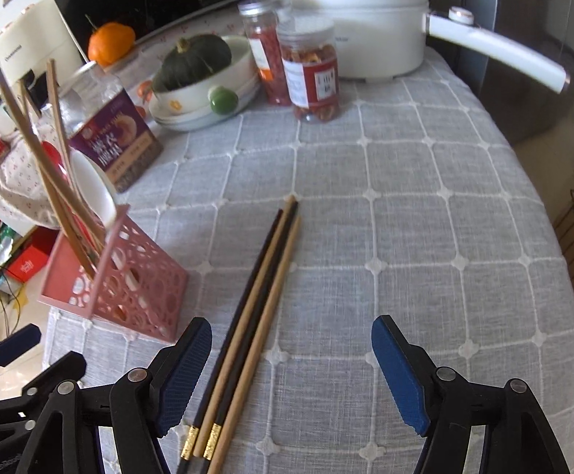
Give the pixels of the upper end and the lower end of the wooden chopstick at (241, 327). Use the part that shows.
(292, 196) and (195, 456)
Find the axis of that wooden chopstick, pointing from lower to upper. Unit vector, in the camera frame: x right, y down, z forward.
[0.32, -0.85, 0.42]
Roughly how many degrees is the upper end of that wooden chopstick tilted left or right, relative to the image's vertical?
right by 21 degrees
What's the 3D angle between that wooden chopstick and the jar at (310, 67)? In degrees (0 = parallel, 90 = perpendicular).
87 degrees
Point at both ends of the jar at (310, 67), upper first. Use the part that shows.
(303, 13) and (317, 122)
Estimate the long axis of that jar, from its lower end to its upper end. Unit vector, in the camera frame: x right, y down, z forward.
[-0.16, -0.54, -0.83]
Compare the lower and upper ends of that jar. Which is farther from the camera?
lower
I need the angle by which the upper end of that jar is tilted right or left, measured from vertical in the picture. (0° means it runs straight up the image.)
left by 7 degrees
